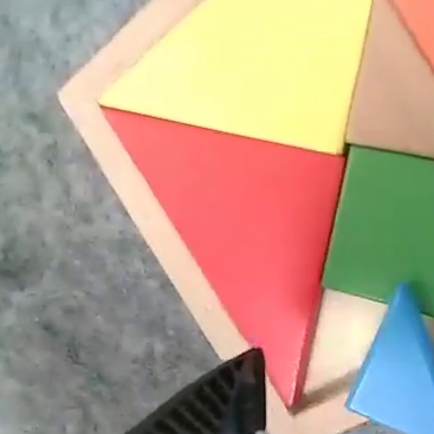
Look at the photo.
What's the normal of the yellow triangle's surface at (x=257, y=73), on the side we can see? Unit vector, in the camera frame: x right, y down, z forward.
(-0.47, 0.18, -0.87)

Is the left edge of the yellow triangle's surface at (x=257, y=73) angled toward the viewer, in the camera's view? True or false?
false

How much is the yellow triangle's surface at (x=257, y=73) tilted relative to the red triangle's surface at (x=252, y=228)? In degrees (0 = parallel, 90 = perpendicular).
3 deg

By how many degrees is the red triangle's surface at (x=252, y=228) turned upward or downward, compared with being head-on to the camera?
9 deg down

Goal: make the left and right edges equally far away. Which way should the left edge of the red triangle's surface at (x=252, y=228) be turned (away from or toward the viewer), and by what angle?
turn it 24 deg toward the viewer

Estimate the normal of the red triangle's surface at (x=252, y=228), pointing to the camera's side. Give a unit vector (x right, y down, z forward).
(-0.46, 0.12, -0.88)

